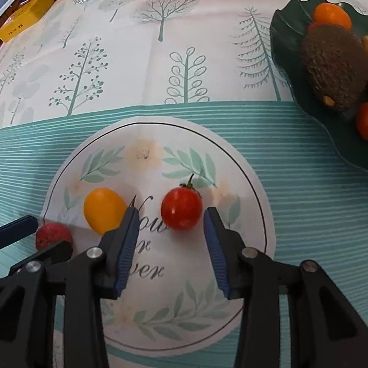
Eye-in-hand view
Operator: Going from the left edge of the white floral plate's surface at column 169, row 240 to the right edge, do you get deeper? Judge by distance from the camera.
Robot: No.
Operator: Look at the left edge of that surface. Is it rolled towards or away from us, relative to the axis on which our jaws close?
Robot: Away.
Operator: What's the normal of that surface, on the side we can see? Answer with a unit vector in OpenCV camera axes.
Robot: x=-0.18, y=-0.20, z=-0.96
